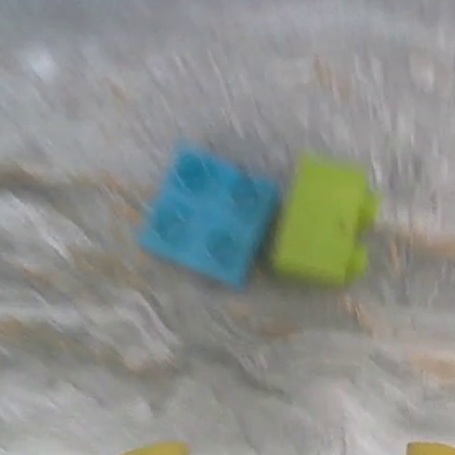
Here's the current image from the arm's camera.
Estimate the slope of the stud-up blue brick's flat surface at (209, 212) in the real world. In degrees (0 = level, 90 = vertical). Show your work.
Normal (right, down, forward): [-0.08, -0.18, -0.98]
Up: [-0.04, -0.19, -0.98]
Result: 2°

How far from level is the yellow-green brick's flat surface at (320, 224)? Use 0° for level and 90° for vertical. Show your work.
Normal (right, down, forward): [-0.10, -0.22, -0.97]
Up: [-0.04, -0.19, -0.98]
Result: 4°

